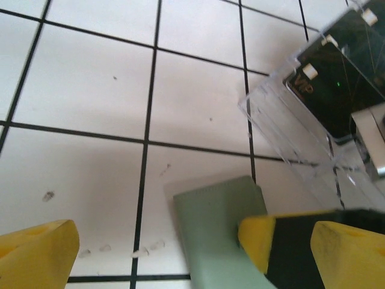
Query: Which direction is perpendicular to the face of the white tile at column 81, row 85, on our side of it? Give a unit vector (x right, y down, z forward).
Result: [0.31, -0.35, -0.89]
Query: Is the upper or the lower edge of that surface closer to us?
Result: Lower.
